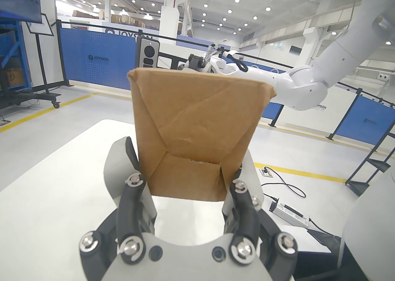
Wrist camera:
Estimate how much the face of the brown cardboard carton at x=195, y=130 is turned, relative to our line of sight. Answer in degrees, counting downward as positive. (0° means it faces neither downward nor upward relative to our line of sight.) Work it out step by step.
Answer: Normal (right, down, forward): (0.03, 0.45, -0.89)
Result: 23
